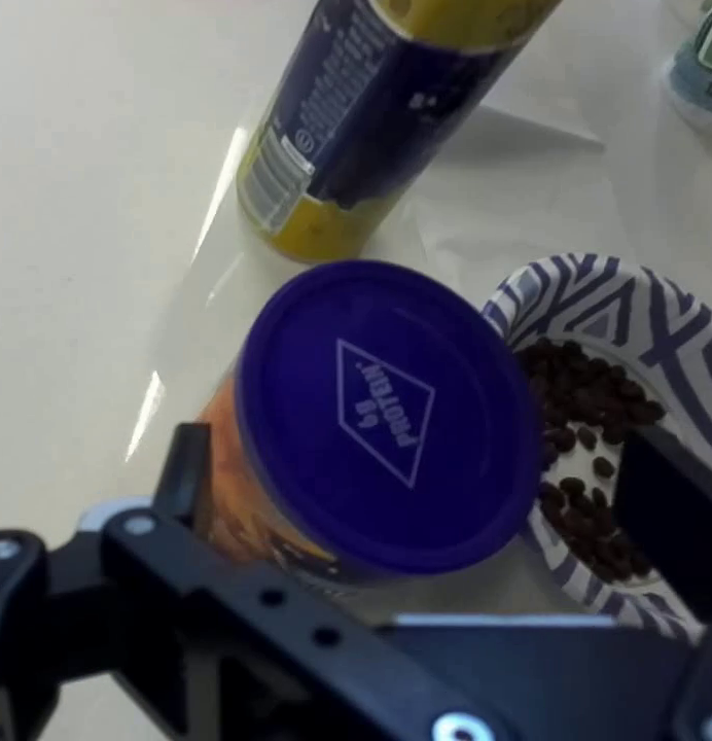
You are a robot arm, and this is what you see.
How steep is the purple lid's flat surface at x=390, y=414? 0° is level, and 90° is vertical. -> 1 degree
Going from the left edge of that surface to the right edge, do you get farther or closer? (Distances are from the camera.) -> Farther
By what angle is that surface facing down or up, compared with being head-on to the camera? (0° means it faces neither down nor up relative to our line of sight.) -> Up by 25 degrees
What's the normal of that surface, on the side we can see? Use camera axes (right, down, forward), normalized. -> [0.43, -0.43, -0.80]
